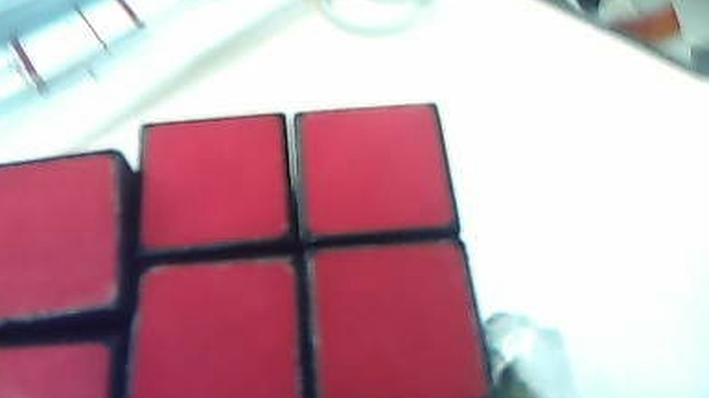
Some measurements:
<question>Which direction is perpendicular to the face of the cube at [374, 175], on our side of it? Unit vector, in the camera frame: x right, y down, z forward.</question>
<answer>(0.10, -0.50, -0.86)</answer>
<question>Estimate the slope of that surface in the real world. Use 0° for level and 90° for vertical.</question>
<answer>22°</answer>
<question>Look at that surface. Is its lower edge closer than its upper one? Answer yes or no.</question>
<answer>yes</answer>
